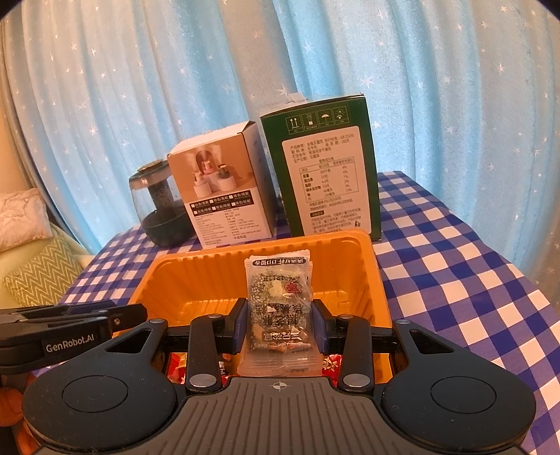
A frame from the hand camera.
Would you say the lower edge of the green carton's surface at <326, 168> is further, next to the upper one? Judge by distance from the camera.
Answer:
yep
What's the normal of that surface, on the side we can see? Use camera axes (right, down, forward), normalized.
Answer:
x=0.06, y=0.47, z=-0.88
